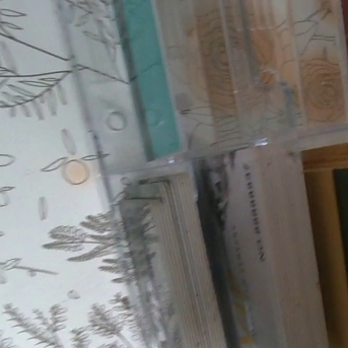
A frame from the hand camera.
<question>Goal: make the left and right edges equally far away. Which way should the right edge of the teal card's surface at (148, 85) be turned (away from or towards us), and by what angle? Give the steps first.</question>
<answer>Normal (right, down, forward): (0.05, -0.01, -1.00)
Result: 0°</answer>
